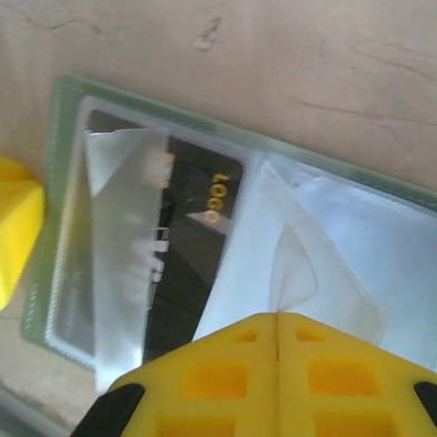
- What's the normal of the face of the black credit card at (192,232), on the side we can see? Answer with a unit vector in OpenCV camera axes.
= (-0.35, 0.23, -0.91)
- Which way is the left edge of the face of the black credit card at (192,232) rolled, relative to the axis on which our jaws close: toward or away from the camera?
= away from the camera
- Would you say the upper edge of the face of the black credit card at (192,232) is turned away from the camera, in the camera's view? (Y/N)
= N
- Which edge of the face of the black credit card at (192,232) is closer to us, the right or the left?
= the right edge
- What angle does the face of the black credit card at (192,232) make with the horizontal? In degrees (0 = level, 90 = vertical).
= 4°
